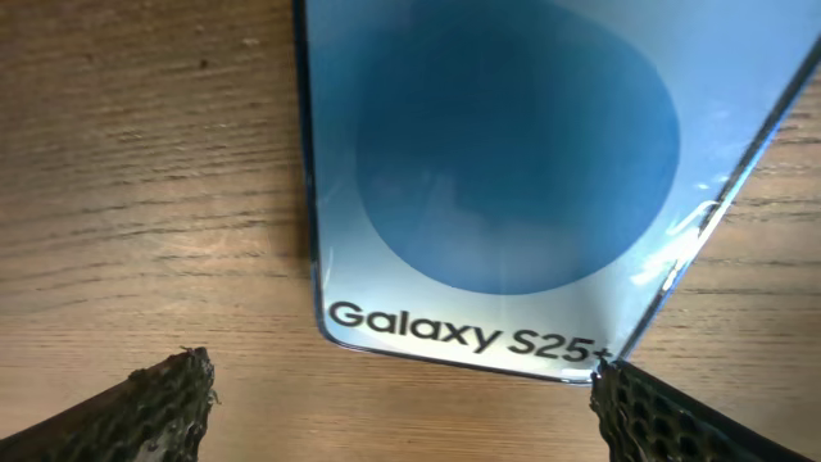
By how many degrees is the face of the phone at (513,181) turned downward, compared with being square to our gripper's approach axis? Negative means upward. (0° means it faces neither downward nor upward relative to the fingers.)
7
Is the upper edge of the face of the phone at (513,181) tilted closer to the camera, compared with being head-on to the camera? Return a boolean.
true
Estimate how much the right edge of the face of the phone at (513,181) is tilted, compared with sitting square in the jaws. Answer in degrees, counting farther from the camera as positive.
-5
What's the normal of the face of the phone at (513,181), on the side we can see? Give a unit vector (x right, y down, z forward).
x=-0.10, y=0.53, z=-0.84
